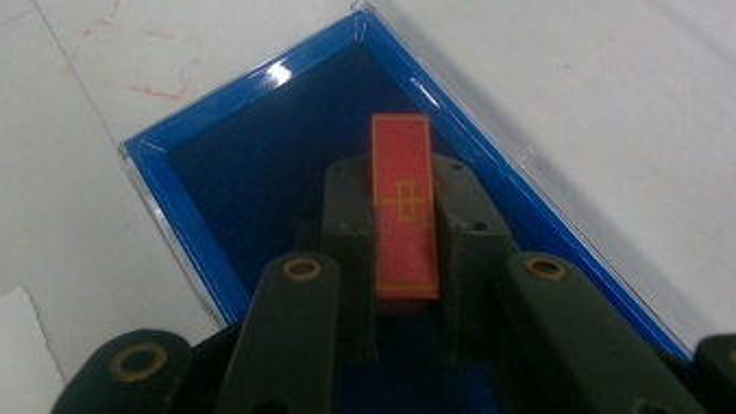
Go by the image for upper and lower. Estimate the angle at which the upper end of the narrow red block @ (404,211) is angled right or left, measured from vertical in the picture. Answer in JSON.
{"direction": "left", "degrees": 4}
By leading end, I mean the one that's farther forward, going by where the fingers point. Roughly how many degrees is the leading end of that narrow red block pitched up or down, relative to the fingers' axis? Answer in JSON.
{"direction": "up", "degrees": 50}
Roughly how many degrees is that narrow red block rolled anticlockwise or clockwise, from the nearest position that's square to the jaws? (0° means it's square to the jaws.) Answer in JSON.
{"direction": "anticlockwise", "degrees": 2}
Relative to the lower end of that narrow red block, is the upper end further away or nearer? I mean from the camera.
further away
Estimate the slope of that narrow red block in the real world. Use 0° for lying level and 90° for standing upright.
0°
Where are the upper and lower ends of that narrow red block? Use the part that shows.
(397,113) and (411,312)
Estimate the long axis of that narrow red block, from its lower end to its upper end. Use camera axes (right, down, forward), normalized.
[-0.04, -0.95, 0.30]
